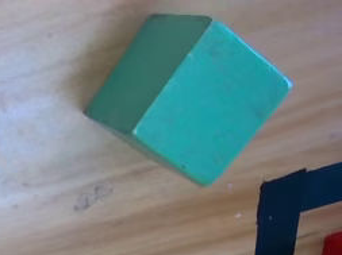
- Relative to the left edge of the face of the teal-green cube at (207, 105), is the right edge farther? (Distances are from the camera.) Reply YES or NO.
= YES
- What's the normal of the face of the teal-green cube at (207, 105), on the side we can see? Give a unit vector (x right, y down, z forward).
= x=0.47, y=0.22, z=-0.85
